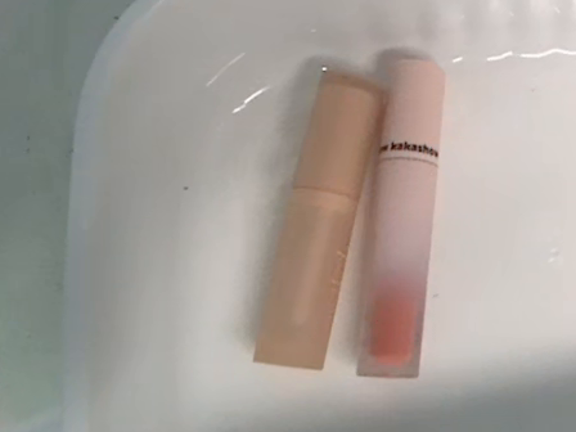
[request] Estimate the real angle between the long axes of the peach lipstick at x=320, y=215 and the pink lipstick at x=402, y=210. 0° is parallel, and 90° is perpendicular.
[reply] 9°.
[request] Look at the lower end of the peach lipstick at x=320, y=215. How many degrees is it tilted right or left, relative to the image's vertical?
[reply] 13° left.
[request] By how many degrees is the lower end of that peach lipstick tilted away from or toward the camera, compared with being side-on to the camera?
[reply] 6° toward the camera.
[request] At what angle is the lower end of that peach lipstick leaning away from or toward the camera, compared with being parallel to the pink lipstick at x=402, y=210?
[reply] 6° away from the camera.
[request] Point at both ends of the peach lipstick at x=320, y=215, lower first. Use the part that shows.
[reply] x=284, y=367 and x=354, y=73
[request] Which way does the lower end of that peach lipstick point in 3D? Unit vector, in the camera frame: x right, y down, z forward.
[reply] (-0.22, 0.97, -0.09)
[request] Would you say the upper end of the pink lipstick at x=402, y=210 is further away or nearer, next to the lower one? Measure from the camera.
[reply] Further away.
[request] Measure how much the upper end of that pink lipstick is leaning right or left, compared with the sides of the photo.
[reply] 5° right.
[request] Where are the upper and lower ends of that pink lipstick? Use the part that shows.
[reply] x=415, y=53 and x=388, y=377
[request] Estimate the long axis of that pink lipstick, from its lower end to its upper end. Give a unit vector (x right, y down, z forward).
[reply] (0.10, -0.98, 0.20)
